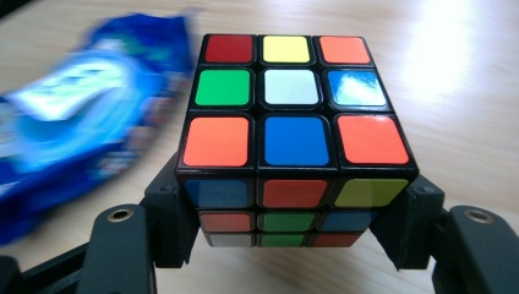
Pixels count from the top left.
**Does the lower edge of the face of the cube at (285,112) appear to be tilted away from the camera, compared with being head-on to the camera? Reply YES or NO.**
NO

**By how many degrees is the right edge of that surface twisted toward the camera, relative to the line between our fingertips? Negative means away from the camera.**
0

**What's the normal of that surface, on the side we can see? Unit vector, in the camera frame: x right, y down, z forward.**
(0.00, -0.53, -0.85)

